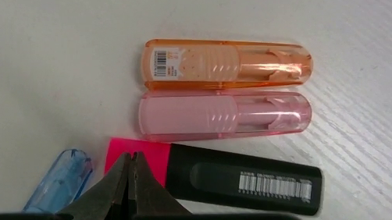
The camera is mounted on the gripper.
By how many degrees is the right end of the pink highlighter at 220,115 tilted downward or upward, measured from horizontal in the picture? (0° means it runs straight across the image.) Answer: 3° up
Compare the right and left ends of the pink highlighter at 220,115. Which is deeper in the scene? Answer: Right
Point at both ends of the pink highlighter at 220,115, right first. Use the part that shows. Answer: 311,111 and 139,119
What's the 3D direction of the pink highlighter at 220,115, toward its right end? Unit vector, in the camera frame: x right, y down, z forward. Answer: (0.99, -0.05, 0.10)
